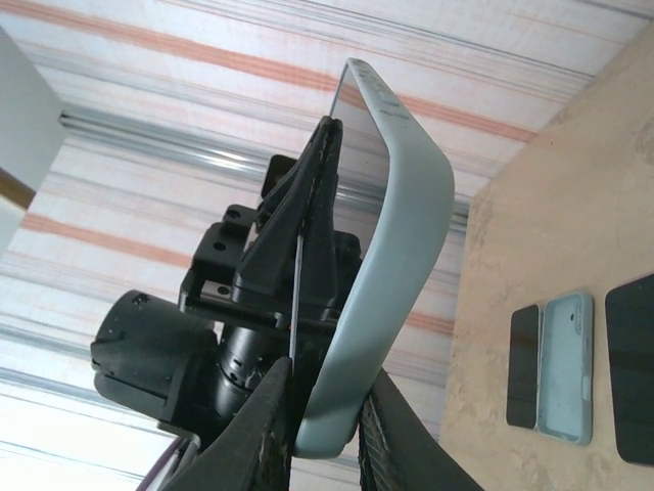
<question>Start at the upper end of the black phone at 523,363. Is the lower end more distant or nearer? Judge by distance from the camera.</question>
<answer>nearer</answer>
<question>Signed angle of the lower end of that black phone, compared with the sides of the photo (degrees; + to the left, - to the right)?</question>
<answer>2</answer>
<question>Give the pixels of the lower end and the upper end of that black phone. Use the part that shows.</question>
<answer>520,427 and 525,304</answer>
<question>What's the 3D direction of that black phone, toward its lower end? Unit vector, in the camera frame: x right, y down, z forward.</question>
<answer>[-0.21, 0.91, -0.36]</answer>
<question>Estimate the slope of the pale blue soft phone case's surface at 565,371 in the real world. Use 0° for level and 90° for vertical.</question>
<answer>1°</answer>
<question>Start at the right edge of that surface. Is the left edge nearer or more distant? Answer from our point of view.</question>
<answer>more distant</answer>
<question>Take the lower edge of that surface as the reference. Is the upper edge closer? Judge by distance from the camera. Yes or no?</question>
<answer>no</answer>
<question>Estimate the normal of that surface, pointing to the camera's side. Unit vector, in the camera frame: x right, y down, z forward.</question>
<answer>[-0.97, -0.24, 0.00]</answer>
